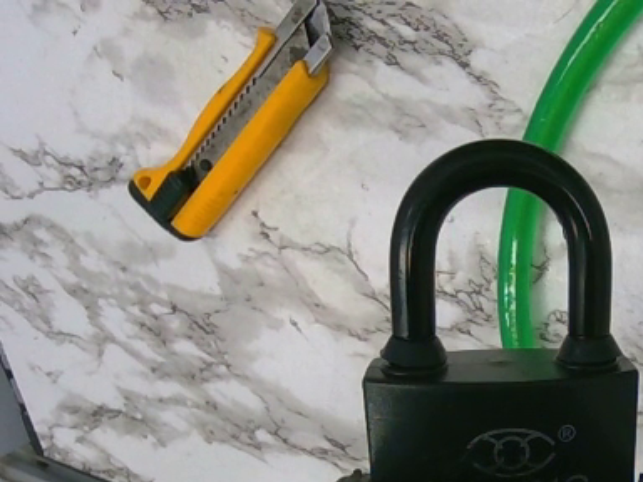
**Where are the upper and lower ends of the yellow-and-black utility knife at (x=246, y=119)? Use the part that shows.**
(x=326, y=5) and (x=168, y=231)

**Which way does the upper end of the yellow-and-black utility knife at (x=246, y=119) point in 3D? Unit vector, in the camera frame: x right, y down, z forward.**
[0.53, -0.57, -0.63]

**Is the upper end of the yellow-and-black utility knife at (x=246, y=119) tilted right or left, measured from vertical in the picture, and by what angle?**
right by 35°

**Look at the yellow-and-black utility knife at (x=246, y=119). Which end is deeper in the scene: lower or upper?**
the lower end

